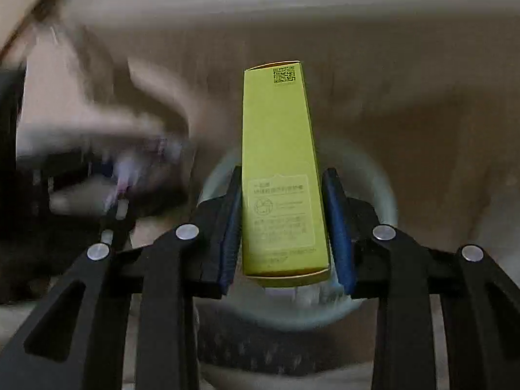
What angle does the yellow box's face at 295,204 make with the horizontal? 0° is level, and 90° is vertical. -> 10 deg
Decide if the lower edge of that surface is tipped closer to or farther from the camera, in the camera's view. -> Closer to the camera
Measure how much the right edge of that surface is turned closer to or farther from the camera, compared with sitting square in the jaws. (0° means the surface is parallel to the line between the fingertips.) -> 7 deg closer to the camera
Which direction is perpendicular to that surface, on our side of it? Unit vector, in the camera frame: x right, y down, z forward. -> [-0.19, -0.35, -0.92]
